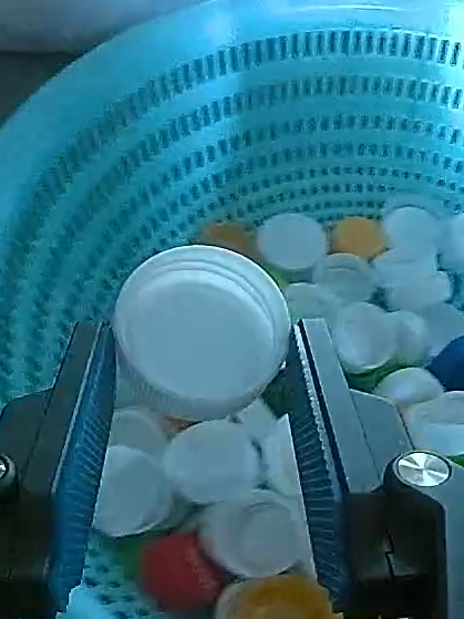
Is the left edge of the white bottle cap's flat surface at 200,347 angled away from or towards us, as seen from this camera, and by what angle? Towards by 2°
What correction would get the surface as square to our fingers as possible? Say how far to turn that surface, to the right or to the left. 0°
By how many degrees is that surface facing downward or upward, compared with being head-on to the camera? Up by 13°
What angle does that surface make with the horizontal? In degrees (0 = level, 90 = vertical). 18°
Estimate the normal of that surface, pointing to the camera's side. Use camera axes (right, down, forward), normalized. x=0.08, y=-0.28, z=-0.96
